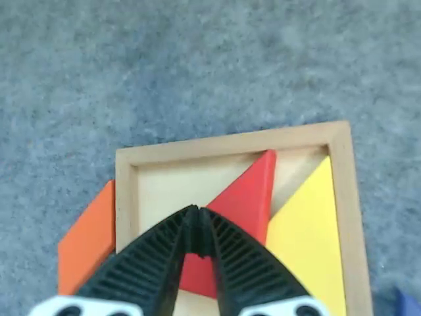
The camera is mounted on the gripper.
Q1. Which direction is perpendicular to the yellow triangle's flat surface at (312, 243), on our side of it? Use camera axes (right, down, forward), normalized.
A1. (-0.32, -0.10, -0.94)

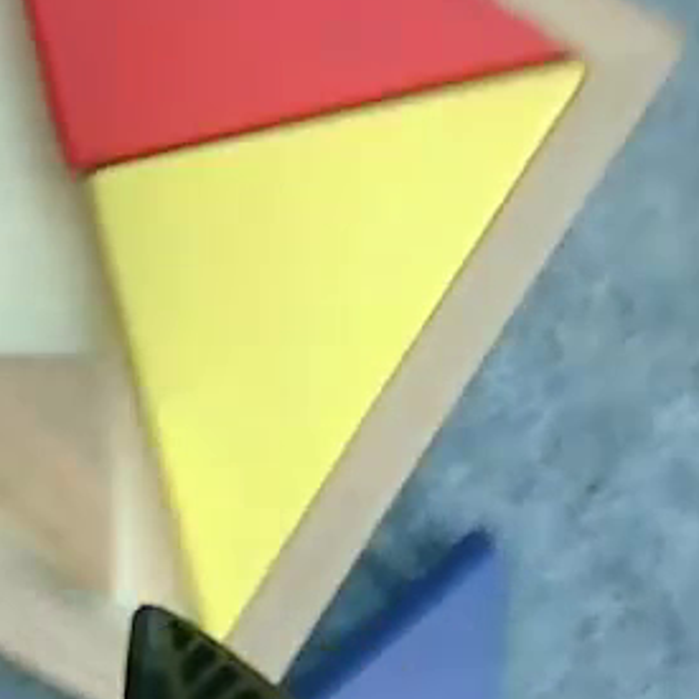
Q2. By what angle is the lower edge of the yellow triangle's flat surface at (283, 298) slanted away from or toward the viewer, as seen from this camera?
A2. 0°

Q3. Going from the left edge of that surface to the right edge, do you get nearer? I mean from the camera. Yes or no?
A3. no

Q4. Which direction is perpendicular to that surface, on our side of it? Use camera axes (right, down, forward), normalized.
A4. (0.27, 0.04, -0.96)

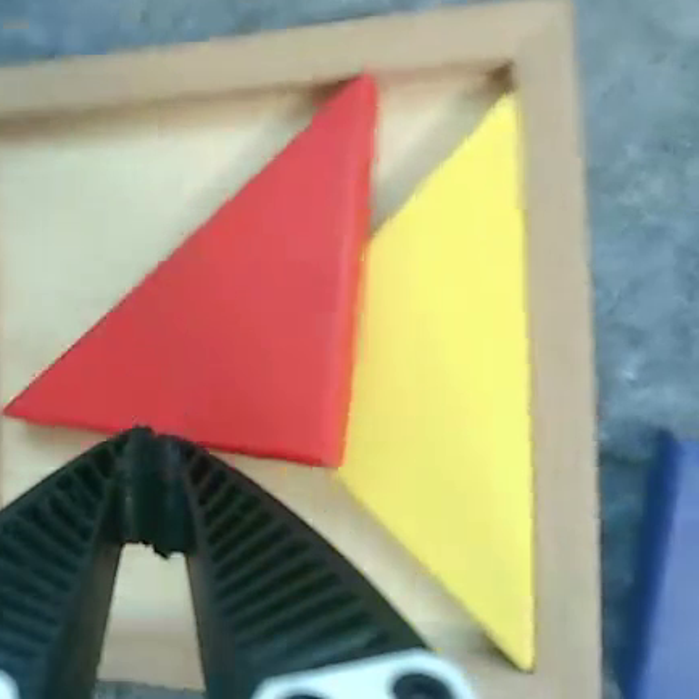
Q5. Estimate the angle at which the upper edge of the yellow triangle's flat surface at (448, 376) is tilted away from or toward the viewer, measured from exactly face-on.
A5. toward by 4°

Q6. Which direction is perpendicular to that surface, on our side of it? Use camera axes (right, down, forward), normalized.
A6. (-0.06, 0.04, -1.00)

